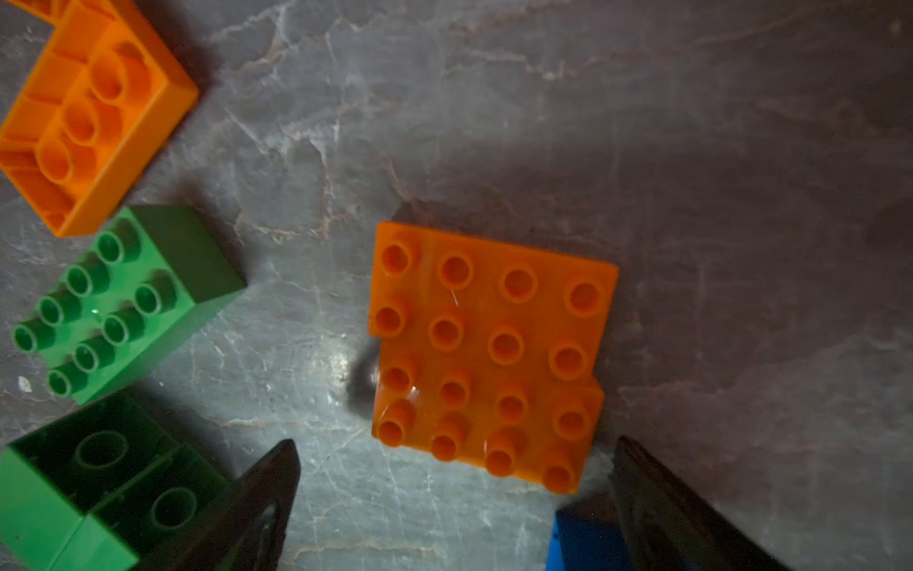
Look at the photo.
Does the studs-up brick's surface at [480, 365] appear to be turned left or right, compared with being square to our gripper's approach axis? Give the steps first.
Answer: Normal (right, down, forward): [-0.15, 0.23, -0.96]
Fingers: [-0.03, -0.47, 0.88]
Result: Left
